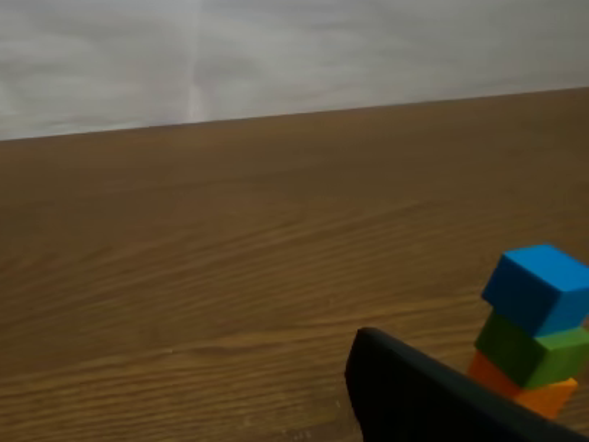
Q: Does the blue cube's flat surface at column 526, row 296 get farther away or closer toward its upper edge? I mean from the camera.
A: Closer.
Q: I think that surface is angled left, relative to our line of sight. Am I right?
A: Yep.
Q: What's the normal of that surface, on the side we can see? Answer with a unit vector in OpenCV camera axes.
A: [-0.82, 0.14, -0.56]
